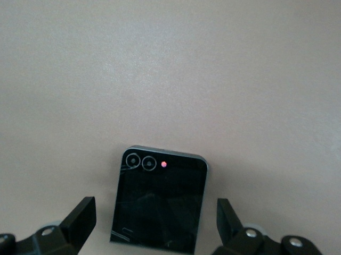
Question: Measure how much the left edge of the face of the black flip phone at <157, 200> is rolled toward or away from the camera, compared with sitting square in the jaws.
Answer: Away from the camera by 1°.

